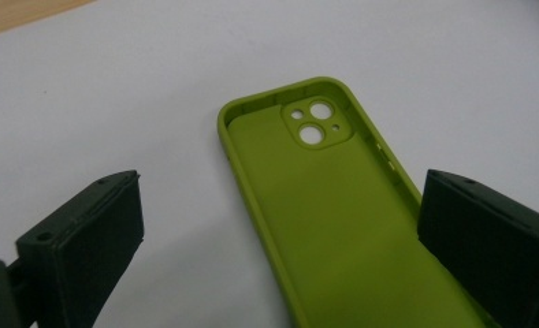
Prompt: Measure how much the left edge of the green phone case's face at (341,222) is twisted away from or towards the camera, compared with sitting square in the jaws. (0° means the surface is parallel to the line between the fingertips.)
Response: Towards the camera by 1 deg

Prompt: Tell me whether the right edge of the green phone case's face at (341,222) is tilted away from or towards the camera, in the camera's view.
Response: Away from the camera

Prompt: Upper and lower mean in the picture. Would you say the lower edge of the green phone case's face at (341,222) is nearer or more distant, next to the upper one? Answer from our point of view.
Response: Nearer

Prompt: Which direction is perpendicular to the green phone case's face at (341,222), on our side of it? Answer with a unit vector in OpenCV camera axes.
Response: x=0.08, y=-0.46, z=-0.89

